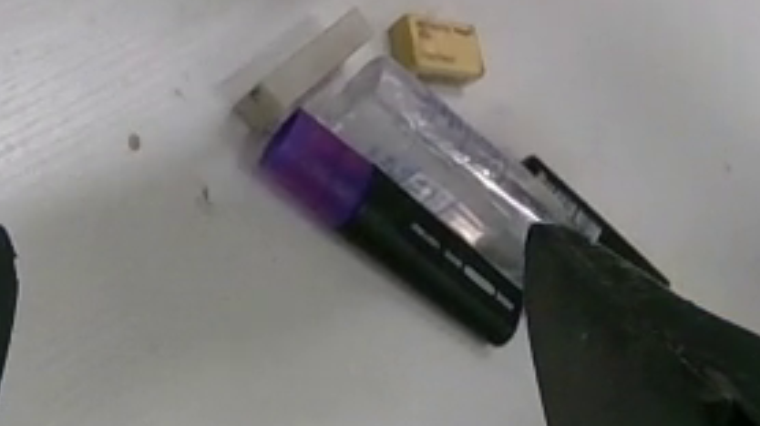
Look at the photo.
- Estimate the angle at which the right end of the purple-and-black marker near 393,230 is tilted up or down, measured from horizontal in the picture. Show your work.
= Ends: right 518,327; left 272,136
Result: 38 degrees down
